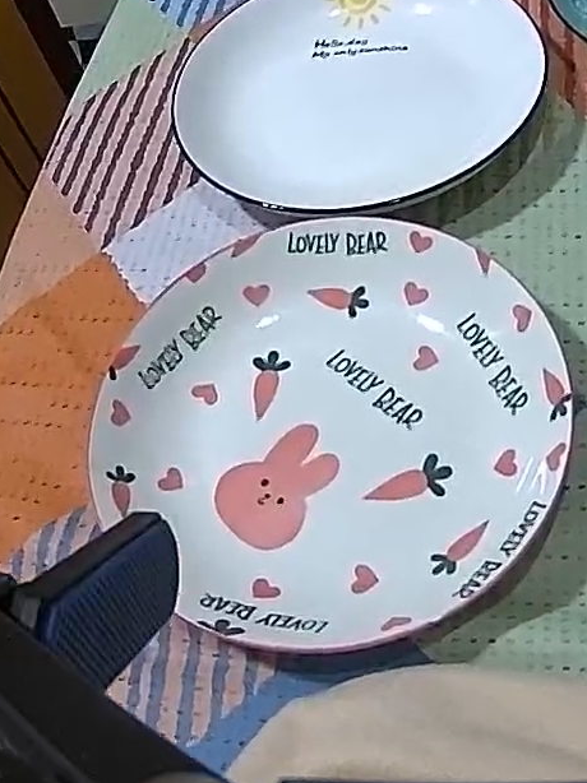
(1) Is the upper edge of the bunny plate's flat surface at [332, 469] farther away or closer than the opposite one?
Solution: farther away
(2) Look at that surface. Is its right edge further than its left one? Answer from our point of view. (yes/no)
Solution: no
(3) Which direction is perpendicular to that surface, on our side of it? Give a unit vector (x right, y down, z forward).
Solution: (-0.22, -0.51, -0.83)
